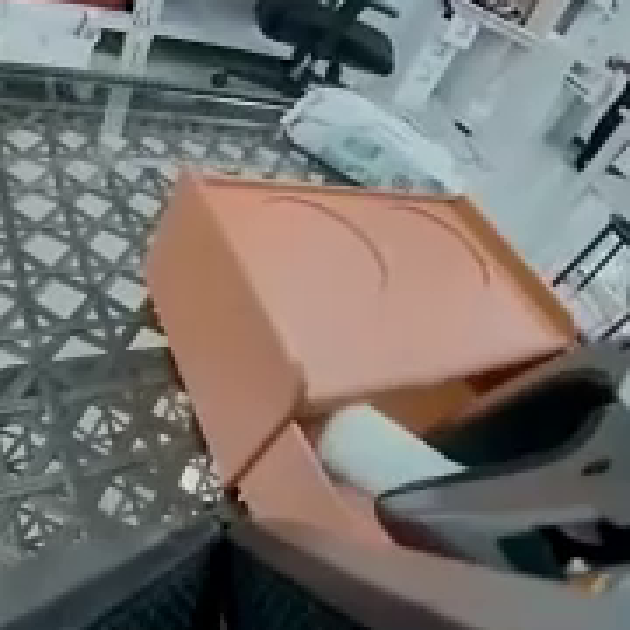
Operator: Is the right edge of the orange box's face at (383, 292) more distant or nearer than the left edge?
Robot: more distant
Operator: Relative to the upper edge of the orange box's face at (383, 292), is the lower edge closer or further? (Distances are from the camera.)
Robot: closer
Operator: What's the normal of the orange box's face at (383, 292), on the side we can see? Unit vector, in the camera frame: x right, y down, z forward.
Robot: (0.47, -0.63, -0.62)
